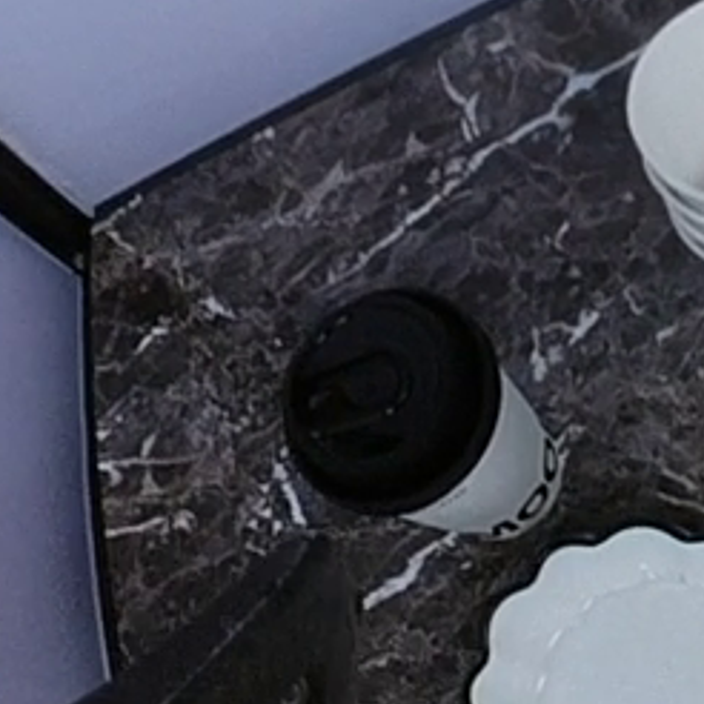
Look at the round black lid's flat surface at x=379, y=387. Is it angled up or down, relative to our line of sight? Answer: up
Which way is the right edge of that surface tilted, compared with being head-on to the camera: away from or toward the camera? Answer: toward
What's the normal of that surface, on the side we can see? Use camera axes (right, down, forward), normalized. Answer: x=-0.45, y=-0.40, z=-0.80
